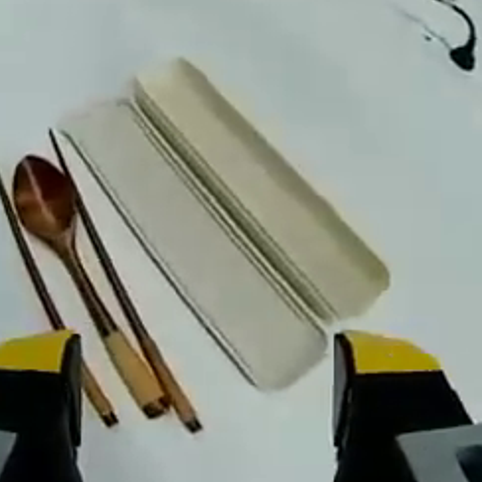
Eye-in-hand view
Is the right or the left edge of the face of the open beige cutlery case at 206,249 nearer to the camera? left
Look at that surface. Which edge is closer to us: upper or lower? lower
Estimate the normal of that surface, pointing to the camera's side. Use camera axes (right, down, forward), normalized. x=0.20, y=-0.41, z=-0.89
